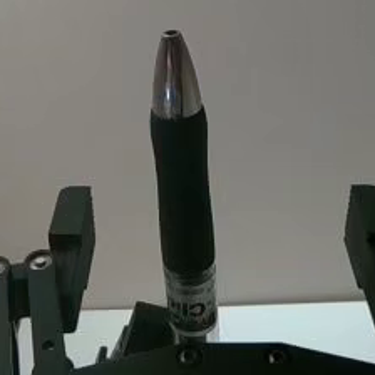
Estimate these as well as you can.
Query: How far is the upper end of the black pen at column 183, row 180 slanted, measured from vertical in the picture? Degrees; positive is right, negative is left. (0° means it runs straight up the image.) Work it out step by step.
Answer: Ends: upper column 172, row 30; lower column 195, row 341
Result: -4
